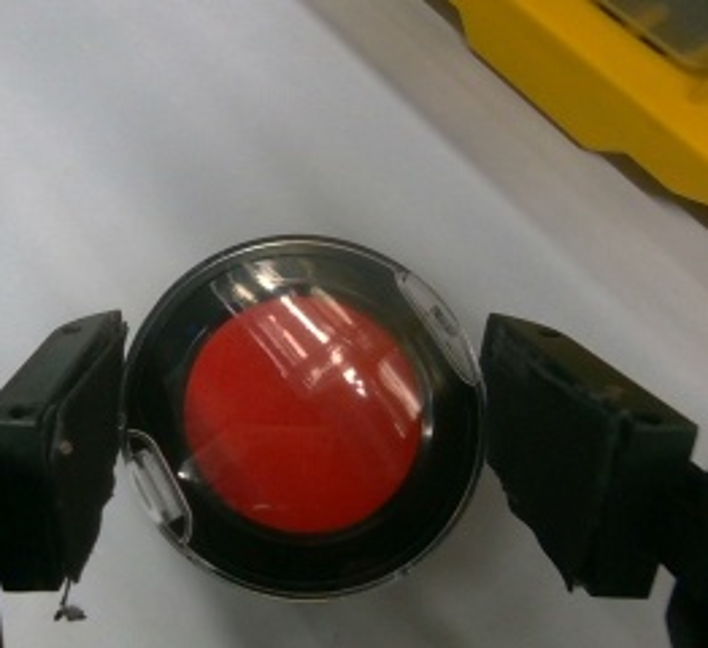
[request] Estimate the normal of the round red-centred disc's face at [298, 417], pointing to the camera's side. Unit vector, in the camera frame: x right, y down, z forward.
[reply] x=0.14, y=-0.31, z=-0.94
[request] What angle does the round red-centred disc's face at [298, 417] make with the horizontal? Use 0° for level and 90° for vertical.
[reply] 2 degrees
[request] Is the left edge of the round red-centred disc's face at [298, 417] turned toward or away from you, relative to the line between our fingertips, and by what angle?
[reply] Away by 3 degrees
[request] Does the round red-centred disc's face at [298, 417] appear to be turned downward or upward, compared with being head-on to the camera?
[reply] Up
